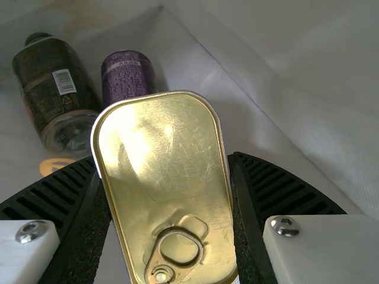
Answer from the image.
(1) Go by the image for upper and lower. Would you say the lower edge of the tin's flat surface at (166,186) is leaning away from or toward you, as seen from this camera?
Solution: Away from me
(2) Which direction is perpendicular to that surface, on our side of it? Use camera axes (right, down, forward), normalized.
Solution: [0.09, 0.07, -0.99]
